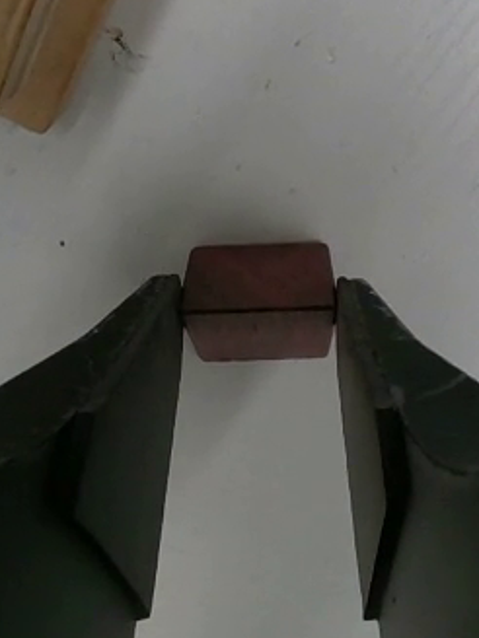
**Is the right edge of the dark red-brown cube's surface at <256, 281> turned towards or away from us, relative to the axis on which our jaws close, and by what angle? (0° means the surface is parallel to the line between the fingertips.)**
1° towards us

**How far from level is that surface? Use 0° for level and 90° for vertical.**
72°

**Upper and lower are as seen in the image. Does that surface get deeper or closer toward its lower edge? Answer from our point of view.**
Closer

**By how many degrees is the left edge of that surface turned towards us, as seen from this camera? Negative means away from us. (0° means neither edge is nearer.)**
-4

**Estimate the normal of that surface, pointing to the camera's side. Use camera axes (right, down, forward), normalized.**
[-0.07, -0.67, -0.74]

